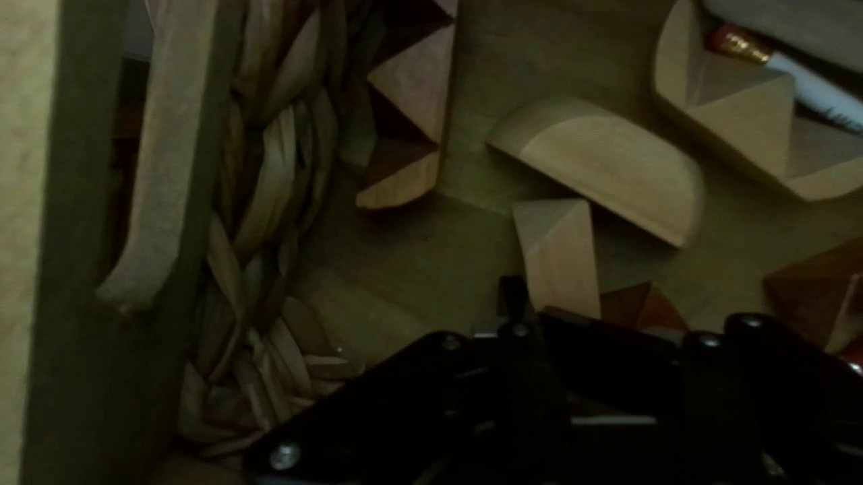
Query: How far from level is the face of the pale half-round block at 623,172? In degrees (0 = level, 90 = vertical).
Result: 11 degrees
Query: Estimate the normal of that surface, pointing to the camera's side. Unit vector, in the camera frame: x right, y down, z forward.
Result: (-0.03, 0.06, -1.00)
